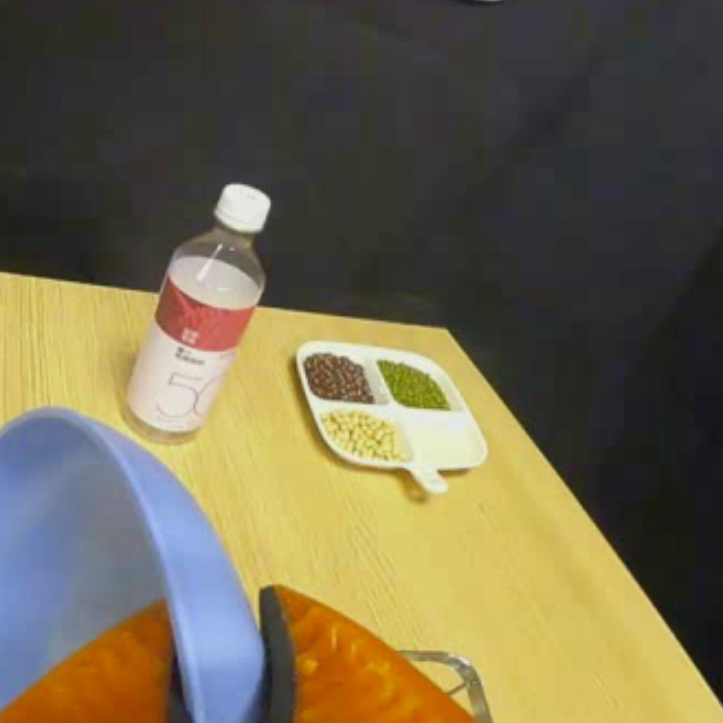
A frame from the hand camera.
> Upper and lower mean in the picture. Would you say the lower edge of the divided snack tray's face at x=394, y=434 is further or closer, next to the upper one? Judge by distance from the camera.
Closer.
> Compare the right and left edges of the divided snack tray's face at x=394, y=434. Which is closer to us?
The left edge.
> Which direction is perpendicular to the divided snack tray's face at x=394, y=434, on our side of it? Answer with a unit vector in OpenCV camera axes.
(0.38, -0.76, -0.53)
